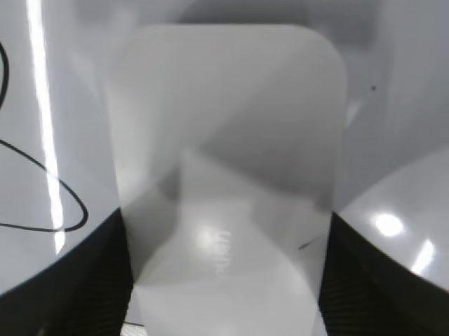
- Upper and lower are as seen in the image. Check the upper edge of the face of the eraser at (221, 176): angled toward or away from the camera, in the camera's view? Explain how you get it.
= Normal (right, down, forward): x=-0.08, y=0.40, z=-0.91
Result: toward
